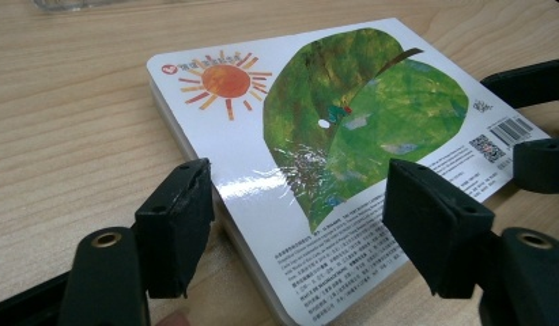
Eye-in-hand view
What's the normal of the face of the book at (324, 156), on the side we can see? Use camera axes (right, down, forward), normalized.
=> [0.18, -0.54, -0.82]
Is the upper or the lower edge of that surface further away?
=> upper
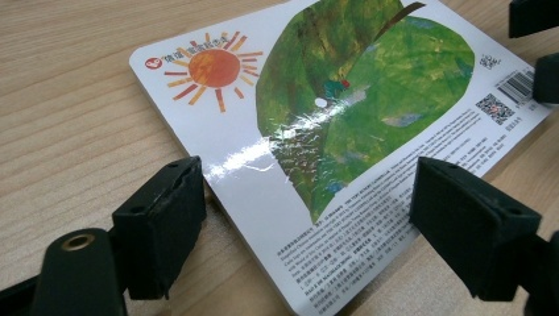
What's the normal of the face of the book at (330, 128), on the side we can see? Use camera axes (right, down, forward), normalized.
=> [0.13, -0.45, -0.88]
